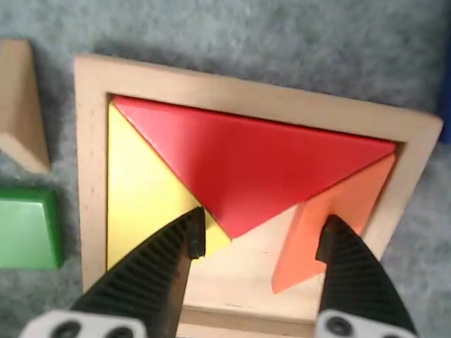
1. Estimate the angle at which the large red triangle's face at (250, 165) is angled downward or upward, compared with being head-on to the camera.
29 deg down
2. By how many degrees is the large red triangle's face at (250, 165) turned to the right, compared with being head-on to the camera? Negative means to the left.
0
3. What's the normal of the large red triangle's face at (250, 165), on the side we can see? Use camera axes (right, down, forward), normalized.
[-0.07, 0.49, -0.87]
